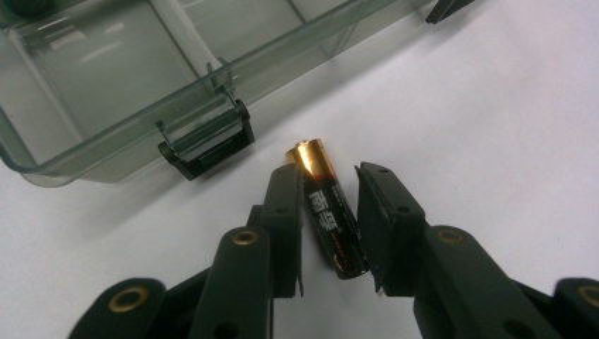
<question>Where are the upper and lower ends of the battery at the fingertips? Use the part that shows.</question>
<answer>column 306, row 140 and column 352, row 278</answer>
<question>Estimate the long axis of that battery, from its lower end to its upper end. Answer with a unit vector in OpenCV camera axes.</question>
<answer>[-0.32, -0.95, 0.00]</answer>
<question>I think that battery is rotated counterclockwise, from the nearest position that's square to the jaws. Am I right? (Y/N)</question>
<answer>Y</answer>
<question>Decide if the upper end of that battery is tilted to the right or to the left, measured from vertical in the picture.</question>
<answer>left</answer>
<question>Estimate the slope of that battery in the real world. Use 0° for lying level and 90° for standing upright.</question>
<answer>3°</answer>
